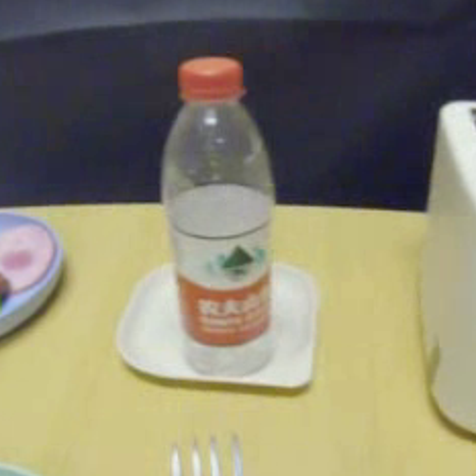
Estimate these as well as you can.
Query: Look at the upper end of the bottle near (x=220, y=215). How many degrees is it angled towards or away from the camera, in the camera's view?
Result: towards by 26 deg
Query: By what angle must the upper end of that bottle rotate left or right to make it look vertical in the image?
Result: turn it right by 4 deg
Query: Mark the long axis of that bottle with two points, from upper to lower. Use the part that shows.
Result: (x=208, y=57) and (x=232, y=375)
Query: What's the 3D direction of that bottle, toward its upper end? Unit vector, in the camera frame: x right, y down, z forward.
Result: (-0.05, -0.89, -0.45)
